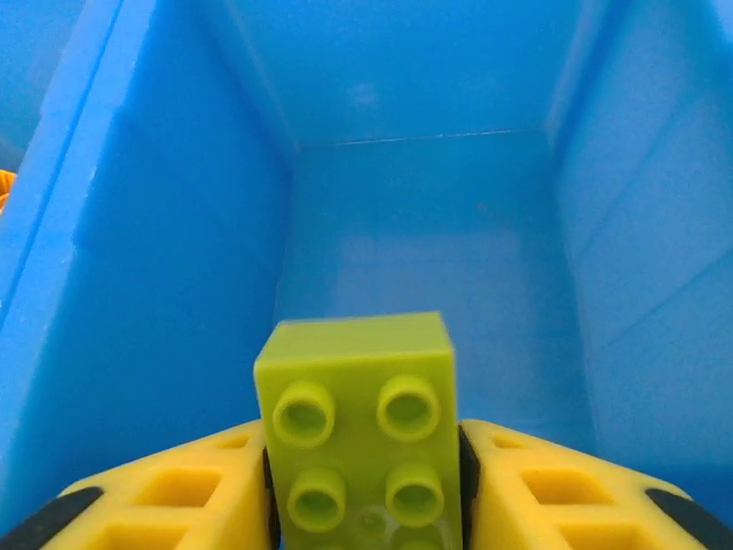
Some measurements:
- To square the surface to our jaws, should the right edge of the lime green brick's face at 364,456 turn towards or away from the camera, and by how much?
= Turn it 1° towards the camera
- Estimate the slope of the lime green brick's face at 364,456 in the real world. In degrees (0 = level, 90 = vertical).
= 38°
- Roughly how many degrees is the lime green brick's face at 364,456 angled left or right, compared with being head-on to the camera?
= 0°
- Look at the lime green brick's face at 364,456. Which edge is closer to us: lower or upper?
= Upper
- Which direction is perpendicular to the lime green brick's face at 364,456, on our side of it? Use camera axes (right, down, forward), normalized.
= [0.00, 0.25, -0.97]
